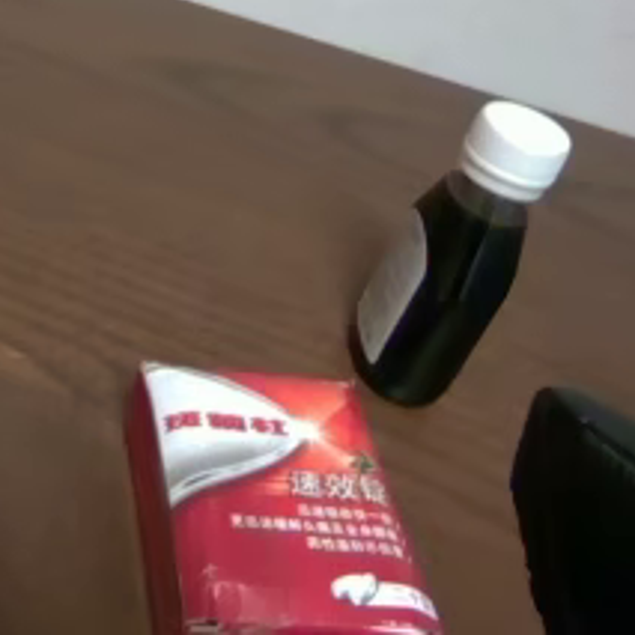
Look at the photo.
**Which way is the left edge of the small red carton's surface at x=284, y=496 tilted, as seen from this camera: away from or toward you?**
toward me

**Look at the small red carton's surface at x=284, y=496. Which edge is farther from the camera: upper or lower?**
the upper edge

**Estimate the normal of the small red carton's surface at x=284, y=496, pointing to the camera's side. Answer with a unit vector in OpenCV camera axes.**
[0.27, -0.75, -0.60]

